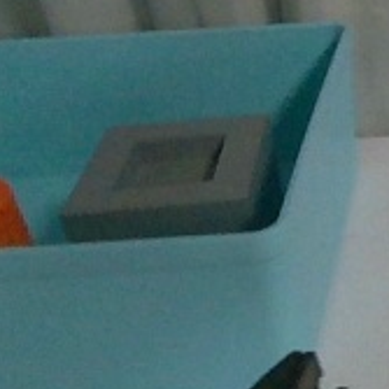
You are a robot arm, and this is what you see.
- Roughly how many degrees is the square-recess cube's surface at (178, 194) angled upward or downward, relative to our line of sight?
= 58 degrees up
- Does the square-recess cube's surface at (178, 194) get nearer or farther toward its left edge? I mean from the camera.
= Farther
